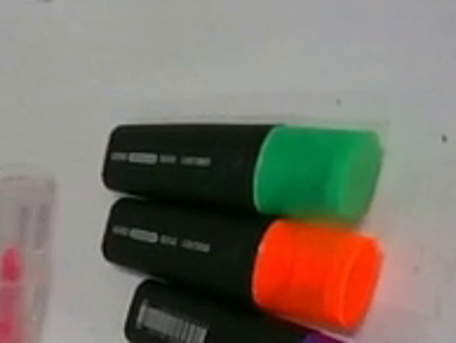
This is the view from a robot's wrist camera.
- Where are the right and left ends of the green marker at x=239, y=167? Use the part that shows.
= x=379, y=178 and x=105, y=158
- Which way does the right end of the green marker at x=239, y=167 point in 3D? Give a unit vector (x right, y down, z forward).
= [0.75, 0.07, -0.66]
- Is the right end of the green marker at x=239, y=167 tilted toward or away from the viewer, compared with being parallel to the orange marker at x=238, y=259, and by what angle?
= 0 deg.
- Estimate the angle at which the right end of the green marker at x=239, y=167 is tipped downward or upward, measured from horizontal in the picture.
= 4 deg downward.
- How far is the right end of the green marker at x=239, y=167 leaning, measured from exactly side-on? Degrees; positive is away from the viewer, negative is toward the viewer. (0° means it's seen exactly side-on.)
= -42
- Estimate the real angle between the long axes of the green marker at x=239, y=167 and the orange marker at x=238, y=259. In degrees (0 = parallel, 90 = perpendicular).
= 2 deg.
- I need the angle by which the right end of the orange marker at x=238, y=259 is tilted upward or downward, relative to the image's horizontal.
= 12 deg downward.
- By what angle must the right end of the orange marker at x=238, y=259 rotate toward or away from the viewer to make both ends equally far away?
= Turn it 41 deg away from the viewer.
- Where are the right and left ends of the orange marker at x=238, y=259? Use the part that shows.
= x=375, y=289 and x=105, y=230
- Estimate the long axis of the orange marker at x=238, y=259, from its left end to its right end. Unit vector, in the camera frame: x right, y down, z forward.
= [0.74, 0.11, -0.67]
